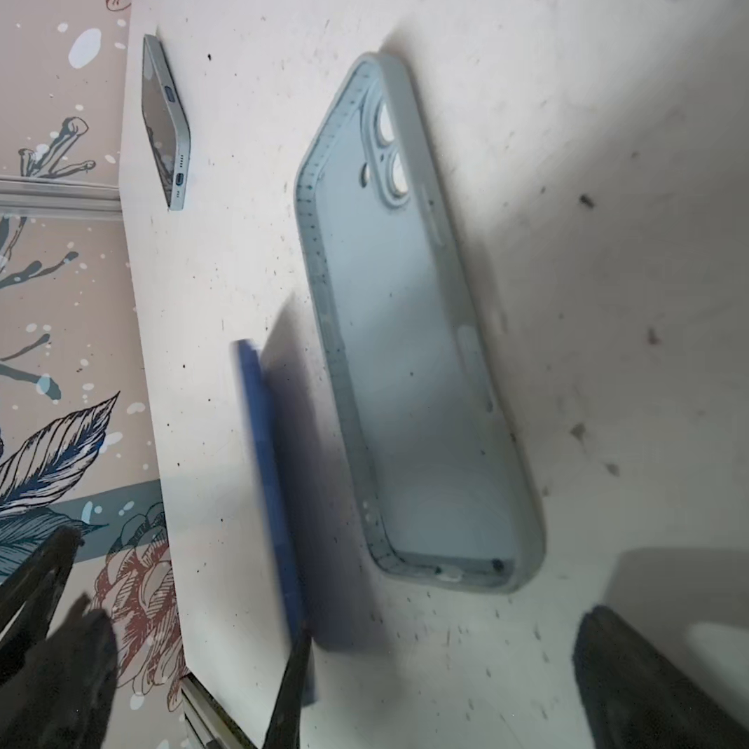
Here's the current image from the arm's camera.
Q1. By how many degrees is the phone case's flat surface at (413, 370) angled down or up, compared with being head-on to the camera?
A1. down by 10°

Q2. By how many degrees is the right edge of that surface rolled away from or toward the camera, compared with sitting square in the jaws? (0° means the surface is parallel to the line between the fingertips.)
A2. toward the camera by 59°

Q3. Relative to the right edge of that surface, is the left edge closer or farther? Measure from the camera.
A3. farther

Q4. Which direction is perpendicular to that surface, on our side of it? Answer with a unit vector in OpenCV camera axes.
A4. [-0.83, 0.11, -0.55]

